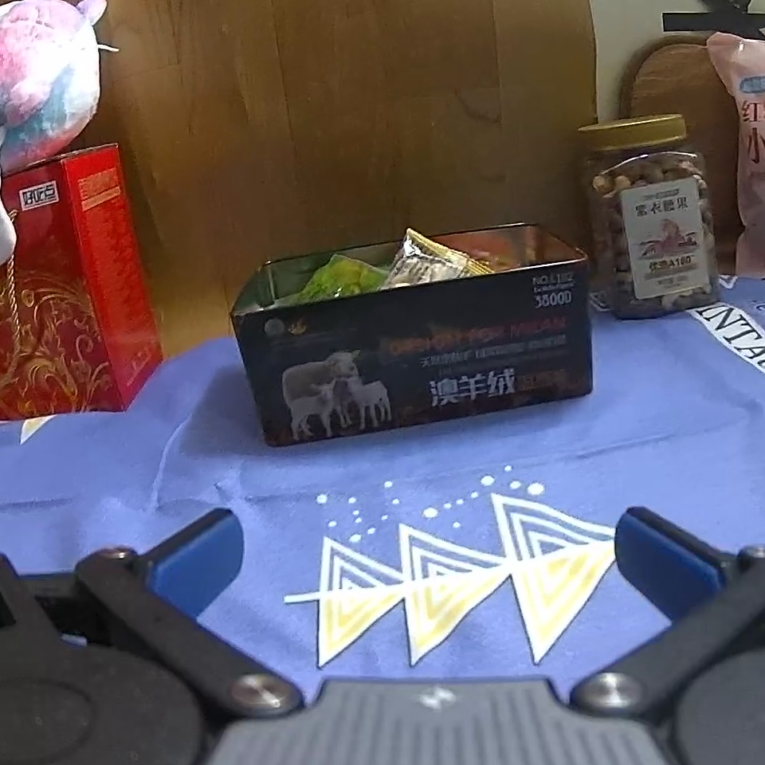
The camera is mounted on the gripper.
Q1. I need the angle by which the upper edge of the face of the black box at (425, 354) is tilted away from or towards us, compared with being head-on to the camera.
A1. 23° towards

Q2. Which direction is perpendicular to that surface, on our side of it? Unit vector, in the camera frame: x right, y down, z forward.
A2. x=0.05, y=0.42, z=-0.90

